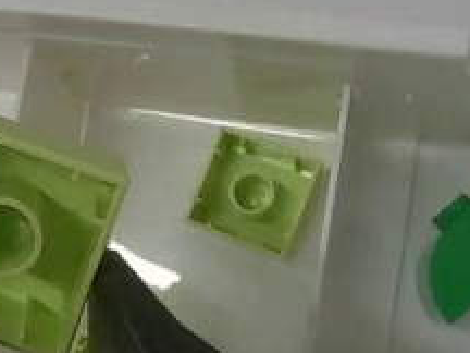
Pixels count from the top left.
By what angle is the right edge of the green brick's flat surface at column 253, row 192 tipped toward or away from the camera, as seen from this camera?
10 degrees toward the camera

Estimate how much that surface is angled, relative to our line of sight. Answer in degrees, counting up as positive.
2

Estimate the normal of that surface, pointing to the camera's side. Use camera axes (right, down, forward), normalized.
(-0.19, -0.06, -0.98)

